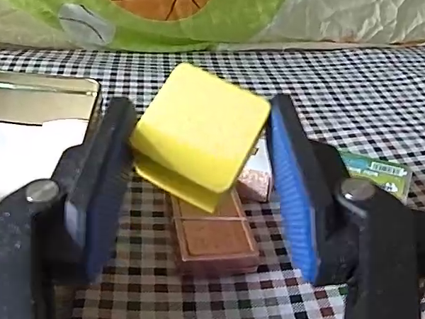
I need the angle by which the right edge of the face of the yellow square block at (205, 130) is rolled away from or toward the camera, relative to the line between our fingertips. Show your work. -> Normal (right, down, forward): x=0.03, y=-0.30, z=-0.95
Line between the fingertips: x=1.00, y=0.00, z=0.04
Result: 0 degrees
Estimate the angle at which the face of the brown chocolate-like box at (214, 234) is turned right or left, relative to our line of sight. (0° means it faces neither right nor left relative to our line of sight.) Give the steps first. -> Normal (right, down, forward): x=0.13, y=-0.80, z=-0.58
Result: right by 11 degrees
